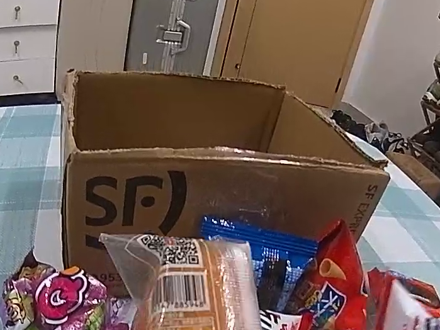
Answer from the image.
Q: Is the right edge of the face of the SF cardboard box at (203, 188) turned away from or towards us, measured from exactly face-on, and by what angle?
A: 18° away from us
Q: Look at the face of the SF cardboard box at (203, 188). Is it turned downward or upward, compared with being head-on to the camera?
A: Downward
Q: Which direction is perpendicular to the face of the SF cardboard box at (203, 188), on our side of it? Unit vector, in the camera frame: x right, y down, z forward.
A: (0.29, 0.47, -0.83)
